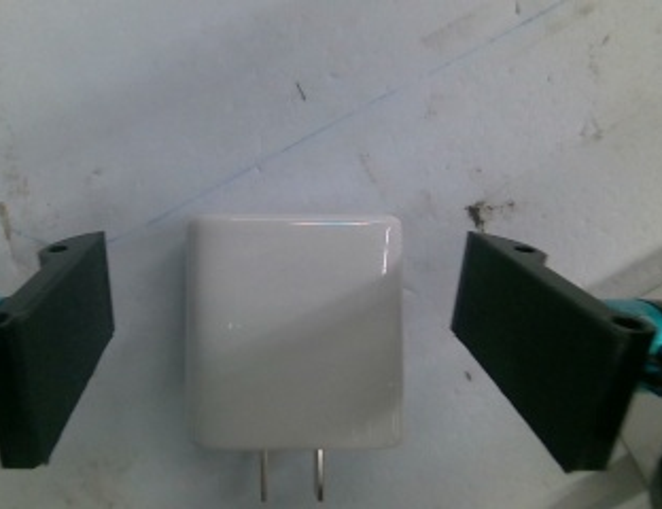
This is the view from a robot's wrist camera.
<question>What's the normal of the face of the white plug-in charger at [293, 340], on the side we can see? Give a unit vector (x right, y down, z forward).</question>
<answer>x=0.18, y=-0.01, z=-0.98</answer>
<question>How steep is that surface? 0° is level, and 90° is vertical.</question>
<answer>2 degrees</answer>
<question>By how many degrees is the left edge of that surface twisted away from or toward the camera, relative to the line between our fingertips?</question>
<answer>0 degrees</answer>
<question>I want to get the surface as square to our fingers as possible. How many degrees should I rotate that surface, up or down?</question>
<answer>turn it down by 18 degrees</answer>
